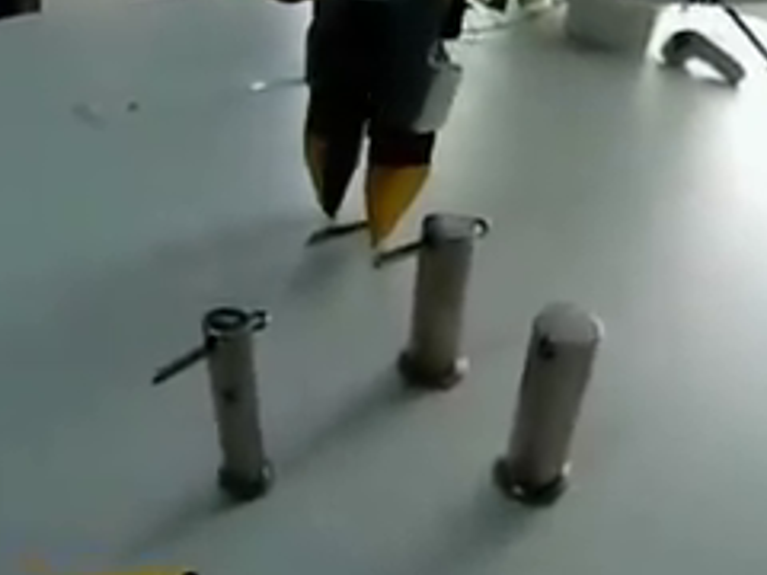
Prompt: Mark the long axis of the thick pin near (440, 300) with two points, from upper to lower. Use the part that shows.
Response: (449, 213) and (431, 387)

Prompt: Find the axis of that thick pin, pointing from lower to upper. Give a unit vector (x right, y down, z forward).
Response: (0.04, -0.83, -0.56)

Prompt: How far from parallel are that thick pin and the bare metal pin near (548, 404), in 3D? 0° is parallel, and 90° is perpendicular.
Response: 2°

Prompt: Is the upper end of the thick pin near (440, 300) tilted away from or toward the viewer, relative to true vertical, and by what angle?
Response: 2° toward the viewer

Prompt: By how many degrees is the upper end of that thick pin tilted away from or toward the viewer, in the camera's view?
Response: 36° toward the viewer

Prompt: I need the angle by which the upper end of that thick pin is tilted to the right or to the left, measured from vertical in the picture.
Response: 6° to the right

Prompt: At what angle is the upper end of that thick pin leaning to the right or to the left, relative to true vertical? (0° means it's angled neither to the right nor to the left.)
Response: 1° to the left

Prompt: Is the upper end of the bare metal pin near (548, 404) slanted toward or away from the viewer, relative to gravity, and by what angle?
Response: 0°

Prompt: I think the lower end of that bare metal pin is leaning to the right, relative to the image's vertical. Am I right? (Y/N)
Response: N

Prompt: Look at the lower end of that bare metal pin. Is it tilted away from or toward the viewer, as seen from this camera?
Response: away from the viewer

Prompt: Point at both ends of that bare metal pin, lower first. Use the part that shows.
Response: (524, 502) and (572, 305)

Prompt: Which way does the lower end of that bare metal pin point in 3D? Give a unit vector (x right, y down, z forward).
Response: (-0.05, 0.84, 0.53)

